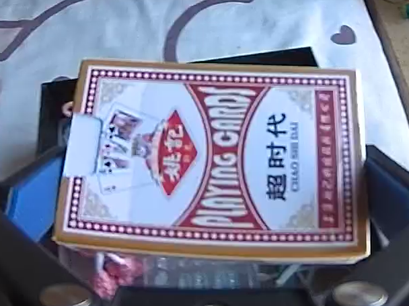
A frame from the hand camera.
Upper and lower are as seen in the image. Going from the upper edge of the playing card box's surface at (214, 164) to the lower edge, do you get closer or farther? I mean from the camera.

Closer

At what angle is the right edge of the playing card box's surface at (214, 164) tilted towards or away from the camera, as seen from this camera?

2° towards the camera

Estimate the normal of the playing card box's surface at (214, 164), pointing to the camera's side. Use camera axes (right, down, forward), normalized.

[-0.06, -0.32, -0.94]

